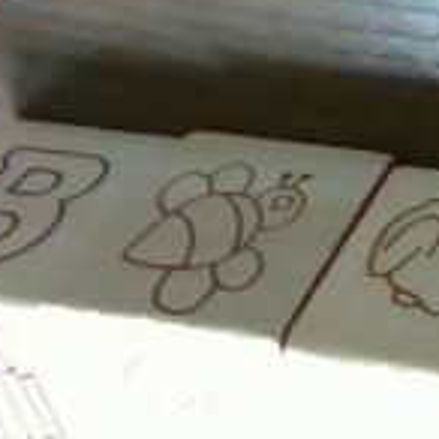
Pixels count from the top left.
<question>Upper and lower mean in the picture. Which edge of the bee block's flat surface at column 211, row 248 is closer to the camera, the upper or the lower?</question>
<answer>lower</answer>
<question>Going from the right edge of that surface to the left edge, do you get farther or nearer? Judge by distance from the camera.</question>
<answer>farther</answer>
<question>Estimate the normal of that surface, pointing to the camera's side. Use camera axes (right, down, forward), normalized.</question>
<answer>x=-0.27, y=-0.71, z=-0.65</answer>
